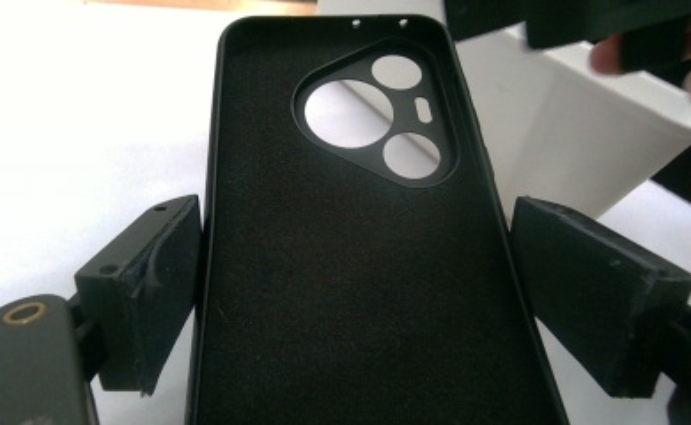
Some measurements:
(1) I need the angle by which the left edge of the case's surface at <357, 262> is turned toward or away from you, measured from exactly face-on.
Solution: 7 degrees toward
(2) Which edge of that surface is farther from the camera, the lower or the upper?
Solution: upper
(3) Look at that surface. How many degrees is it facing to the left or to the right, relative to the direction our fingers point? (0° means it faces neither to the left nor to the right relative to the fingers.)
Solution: 1 degree right
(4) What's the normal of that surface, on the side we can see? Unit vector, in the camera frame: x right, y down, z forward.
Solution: (0.09, -0.37, -0.92)
